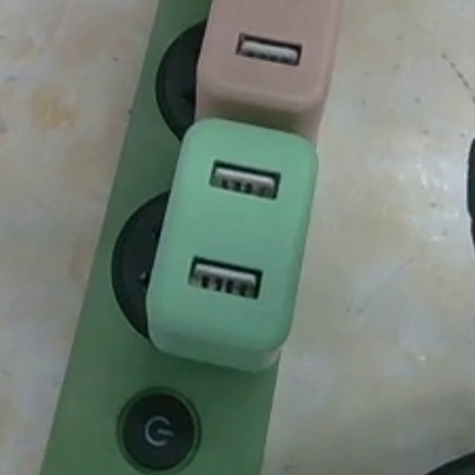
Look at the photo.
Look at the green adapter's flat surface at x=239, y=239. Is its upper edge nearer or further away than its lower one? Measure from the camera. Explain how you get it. Normal (right, down, forward): x=0.01, y=-0.18, z=-0.98
Result: further away
